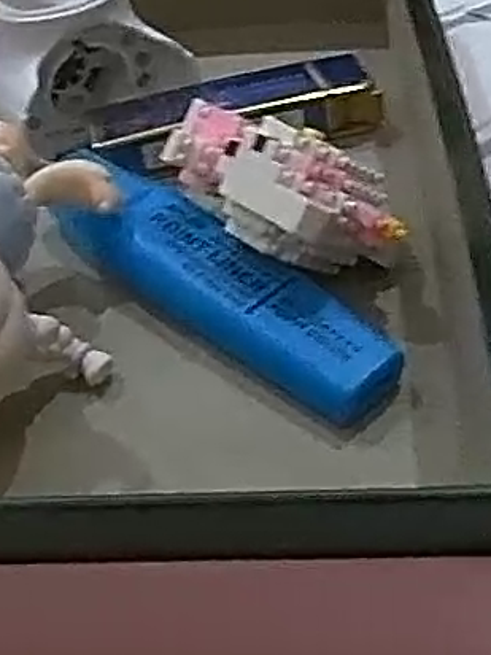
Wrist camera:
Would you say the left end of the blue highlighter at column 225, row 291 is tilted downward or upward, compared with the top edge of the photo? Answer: Upward.
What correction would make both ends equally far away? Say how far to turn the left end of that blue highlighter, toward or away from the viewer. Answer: Turn it 32 deg toward the viewer.
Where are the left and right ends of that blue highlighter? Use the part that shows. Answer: column 60, row 186 and column 387, row 402
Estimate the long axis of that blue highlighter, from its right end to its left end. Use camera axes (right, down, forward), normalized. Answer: x=-0.73, y=-0.50, z=0.47
